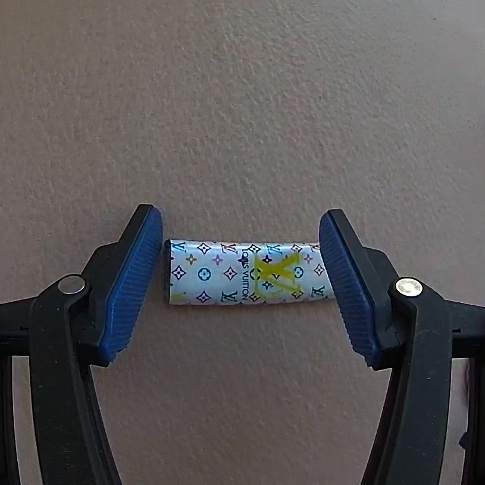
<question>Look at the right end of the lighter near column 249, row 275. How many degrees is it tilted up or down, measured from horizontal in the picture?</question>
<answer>0°</answer>
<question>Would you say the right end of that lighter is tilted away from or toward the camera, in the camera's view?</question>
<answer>away from the camera</answer>
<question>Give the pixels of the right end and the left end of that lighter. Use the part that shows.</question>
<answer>column 333, row 272 and column 164, row 272</answer>
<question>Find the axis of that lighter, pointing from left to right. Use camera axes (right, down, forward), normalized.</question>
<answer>x=0.94, y=0.04, z=0.34</answer>
